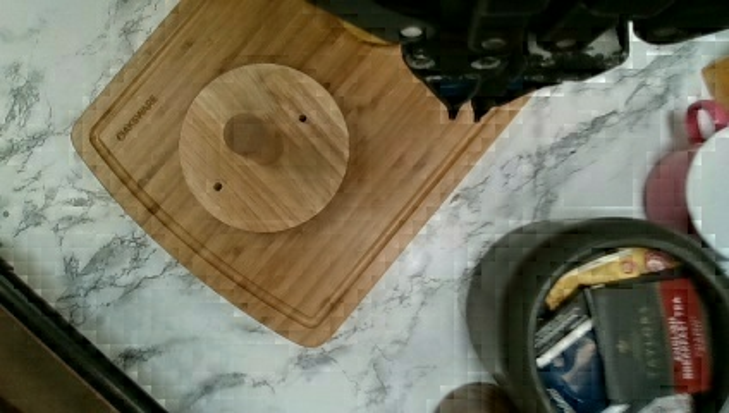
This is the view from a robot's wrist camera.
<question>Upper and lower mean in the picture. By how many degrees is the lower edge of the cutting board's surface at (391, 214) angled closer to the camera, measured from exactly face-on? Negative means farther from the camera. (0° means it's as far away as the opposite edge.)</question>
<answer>2</answer>
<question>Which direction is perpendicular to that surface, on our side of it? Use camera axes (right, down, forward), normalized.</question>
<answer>[-0.02, -0.05, -1.00]</answer>
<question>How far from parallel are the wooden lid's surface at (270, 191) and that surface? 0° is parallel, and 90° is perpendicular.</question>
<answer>1 degree</answer>
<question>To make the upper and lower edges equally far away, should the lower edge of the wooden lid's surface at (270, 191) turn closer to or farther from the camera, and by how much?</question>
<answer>turn it farther from the camera by 4 degrees</answer>
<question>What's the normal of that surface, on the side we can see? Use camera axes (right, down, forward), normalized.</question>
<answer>[-0.03, -0.04, -1.00]</answer>
